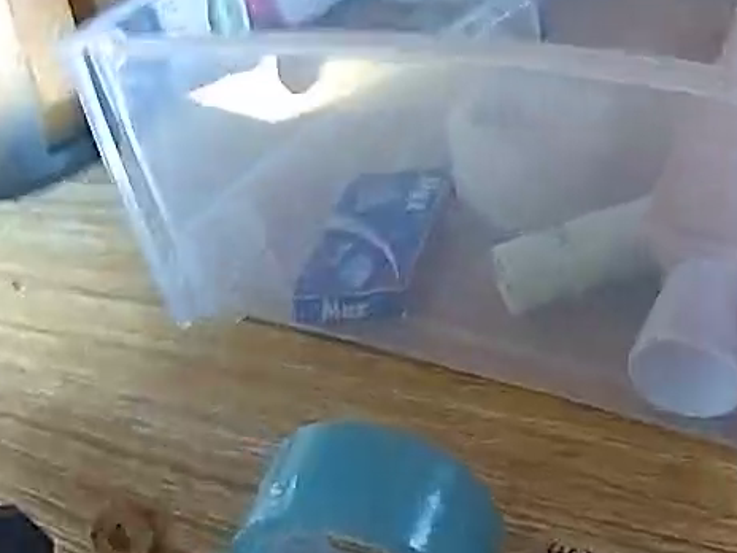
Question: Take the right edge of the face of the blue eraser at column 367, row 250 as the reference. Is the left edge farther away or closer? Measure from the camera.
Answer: farther away

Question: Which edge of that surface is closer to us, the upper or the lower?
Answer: the upper edge

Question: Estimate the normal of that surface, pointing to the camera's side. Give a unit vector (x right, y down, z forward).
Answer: (-0.53, 0.64, -0.55)

